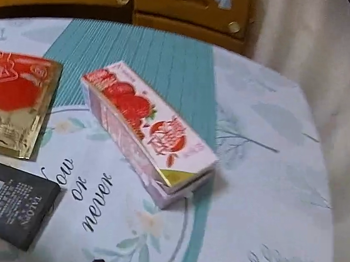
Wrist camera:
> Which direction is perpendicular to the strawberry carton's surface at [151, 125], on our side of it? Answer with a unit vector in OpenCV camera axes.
[0.19, -0.62, -0.76]
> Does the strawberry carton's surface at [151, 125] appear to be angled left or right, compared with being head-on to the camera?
Right.
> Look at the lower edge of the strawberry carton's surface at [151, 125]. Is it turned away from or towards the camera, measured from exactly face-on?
Towards.
